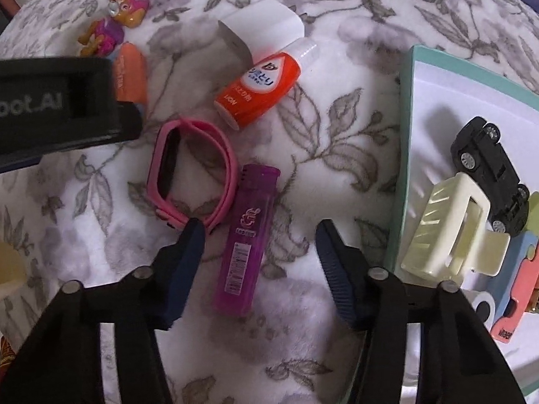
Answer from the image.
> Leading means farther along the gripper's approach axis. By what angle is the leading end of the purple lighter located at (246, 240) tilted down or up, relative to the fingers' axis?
up by 57°
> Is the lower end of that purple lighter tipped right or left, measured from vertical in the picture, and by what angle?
left by 12°
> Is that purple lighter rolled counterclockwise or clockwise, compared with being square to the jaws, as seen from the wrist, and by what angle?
clockwise by 14°
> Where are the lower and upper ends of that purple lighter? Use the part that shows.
(229, 314) and (262, 164)
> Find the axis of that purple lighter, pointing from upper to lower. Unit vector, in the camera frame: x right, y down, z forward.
x=-0.20, y=0.97, z=-0.14
